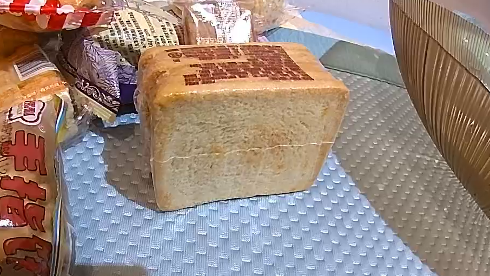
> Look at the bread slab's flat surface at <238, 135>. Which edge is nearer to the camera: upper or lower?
the upper edge
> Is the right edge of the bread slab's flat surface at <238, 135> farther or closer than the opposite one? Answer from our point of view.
farther
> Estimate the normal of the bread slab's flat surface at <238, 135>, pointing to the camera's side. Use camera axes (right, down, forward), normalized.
x=0.33, y=0.61, z=-0.72
